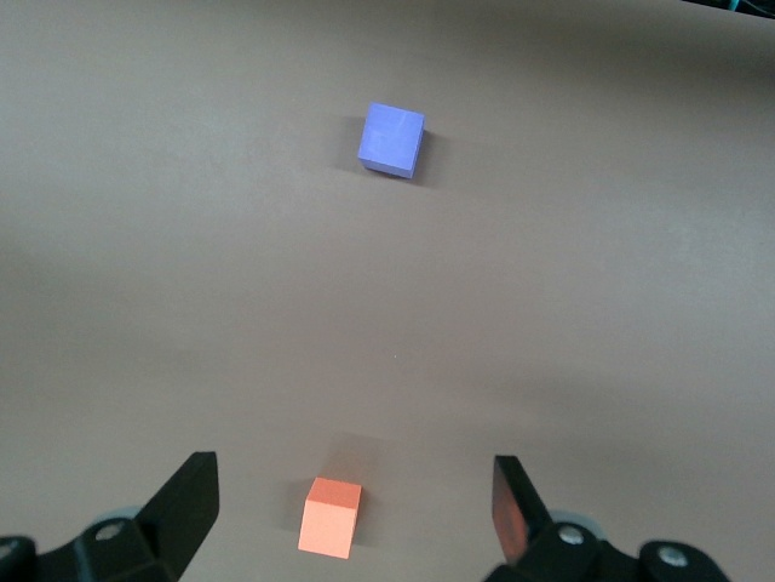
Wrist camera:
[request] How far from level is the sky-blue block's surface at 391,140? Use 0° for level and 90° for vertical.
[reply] 5°
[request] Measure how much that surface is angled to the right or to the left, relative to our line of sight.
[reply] left by 2°
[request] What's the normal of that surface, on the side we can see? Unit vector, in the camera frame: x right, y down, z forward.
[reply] x=-0.04, y=0.17, z=-0.98
